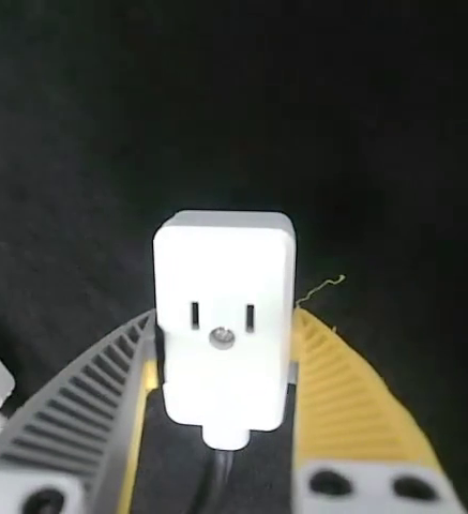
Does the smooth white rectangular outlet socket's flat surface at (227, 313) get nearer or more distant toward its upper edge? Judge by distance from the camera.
Nearer.
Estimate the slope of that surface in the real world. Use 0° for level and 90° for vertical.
7°.
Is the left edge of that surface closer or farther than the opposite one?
Farther.
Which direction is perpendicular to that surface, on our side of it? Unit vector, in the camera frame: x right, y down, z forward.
[-0.12, 0.26, -0.96]
